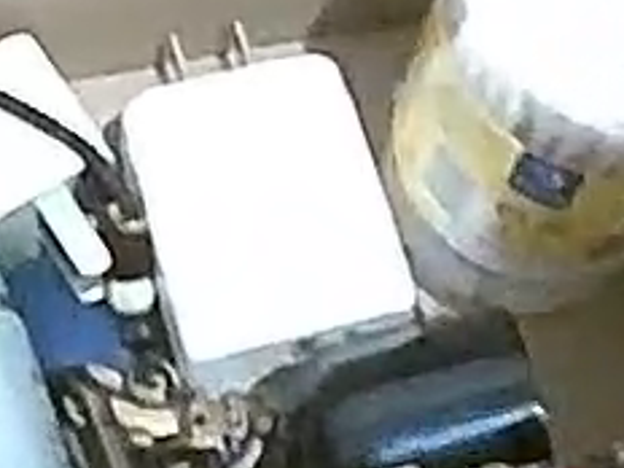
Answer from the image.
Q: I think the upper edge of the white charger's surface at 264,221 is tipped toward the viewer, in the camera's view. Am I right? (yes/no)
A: no
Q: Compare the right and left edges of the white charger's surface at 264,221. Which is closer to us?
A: left
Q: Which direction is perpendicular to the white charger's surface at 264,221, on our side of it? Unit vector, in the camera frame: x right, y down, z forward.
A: (0.23, -0.35, -0.91)
